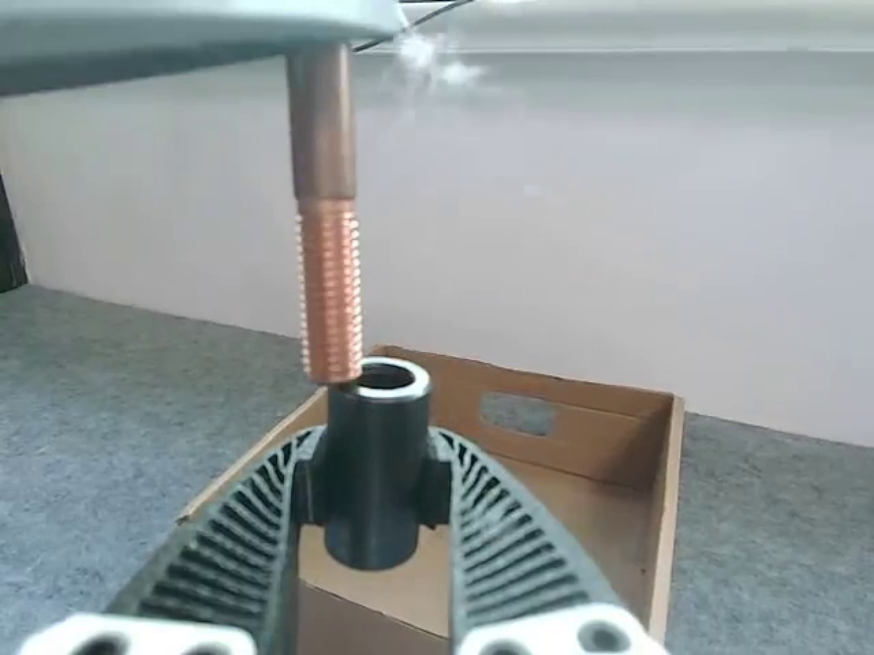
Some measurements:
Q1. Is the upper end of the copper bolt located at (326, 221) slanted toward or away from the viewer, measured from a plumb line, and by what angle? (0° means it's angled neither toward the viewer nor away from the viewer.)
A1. Away by 14°.

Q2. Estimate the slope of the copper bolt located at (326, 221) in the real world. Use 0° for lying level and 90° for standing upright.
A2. 75°.

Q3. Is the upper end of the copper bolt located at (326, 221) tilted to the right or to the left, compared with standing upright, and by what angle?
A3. Right by 3°.

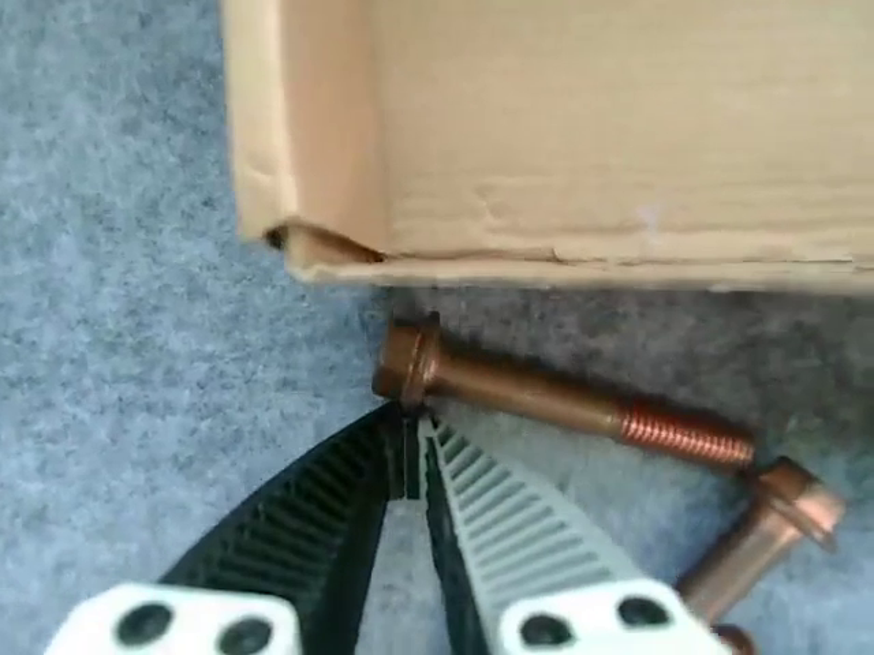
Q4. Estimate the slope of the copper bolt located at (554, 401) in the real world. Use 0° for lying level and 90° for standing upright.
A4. 1°.

